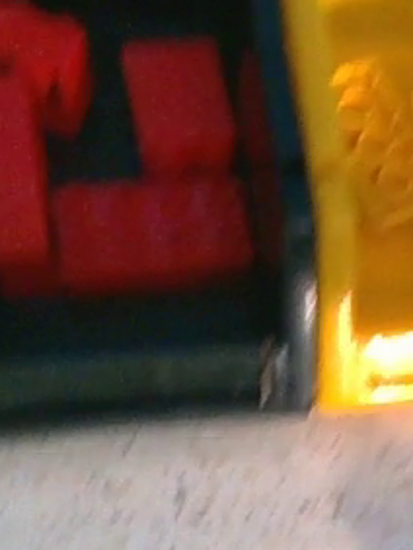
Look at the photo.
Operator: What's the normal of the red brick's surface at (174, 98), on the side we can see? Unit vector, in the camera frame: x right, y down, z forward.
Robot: x=0.03, y=-0.41, z=-0.91
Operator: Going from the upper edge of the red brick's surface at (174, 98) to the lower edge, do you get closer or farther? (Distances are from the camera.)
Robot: Closer
